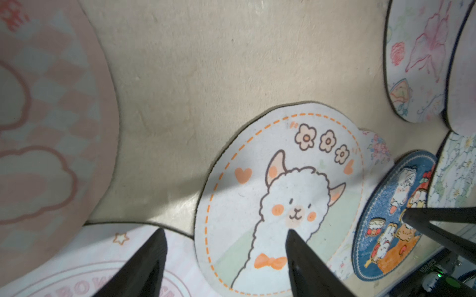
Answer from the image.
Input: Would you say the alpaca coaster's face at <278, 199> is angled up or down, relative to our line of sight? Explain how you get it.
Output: Normal (right, down, forward): [0.37, 0.26, -0.89]
Result: down
